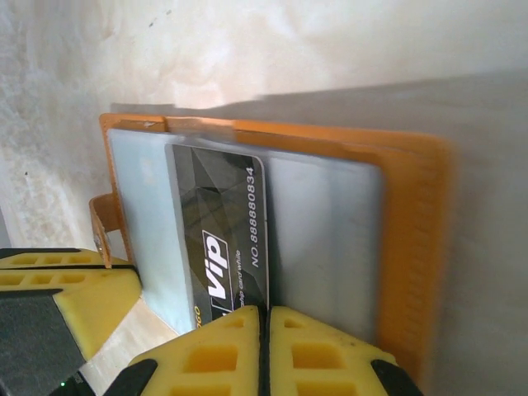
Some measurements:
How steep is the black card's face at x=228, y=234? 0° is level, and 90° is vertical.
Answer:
2 degrees
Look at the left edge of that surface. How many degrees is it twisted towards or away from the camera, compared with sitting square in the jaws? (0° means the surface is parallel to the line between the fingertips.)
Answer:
45 degrees away
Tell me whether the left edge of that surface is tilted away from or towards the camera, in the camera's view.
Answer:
away
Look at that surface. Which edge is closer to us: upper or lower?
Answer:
upper
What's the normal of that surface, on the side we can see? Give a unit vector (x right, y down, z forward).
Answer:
[-0.71, 0.22, -0.67]
